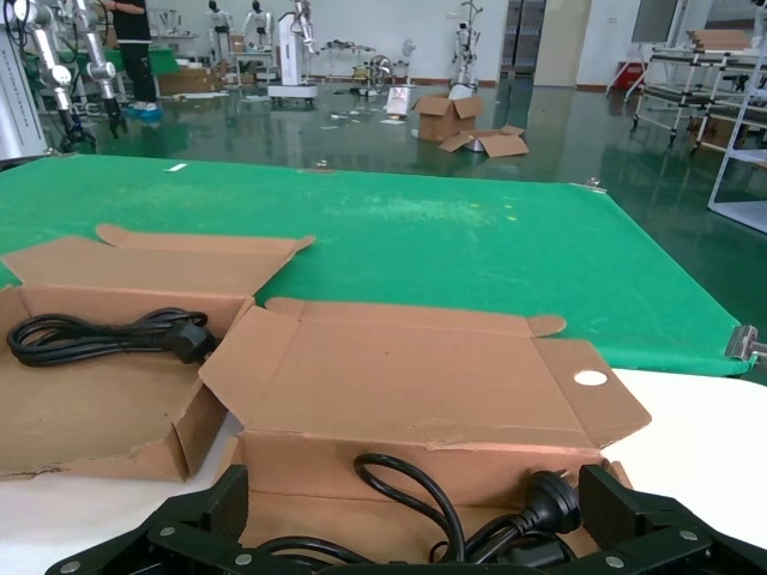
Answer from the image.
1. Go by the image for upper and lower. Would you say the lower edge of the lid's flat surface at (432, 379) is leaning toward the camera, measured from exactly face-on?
yes
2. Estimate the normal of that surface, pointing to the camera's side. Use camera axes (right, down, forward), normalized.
(0.04, -0.93, -0.36)
